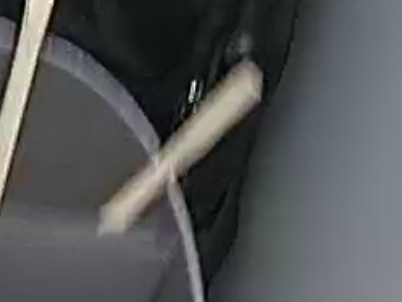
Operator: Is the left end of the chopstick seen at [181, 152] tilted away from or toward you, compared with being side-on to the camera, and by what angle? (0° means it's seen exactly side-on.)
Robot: Away by 6 degrees.
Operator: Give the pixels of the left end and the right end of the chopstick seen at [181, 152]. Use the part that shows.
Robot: [100, 232] and [263, 72]
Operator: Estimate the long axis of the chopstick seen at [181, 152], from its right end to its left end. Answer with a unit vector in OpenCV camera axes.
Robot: x=-0.71, y=0.69, z=0.10
